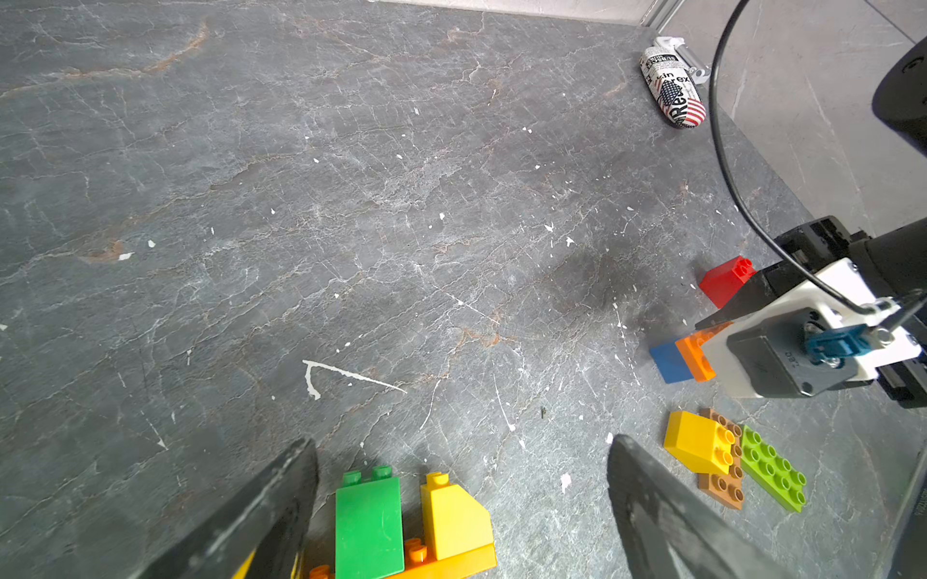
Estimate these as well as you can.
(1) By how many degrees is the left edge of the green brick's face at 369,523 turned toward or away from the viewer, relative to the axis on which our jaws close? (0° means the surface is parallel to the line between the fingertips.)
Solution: 17° toward the viewer
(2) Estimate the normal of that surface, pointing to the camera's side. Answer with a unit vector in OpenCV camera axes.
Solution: (0.30, -0.39, -0.87)
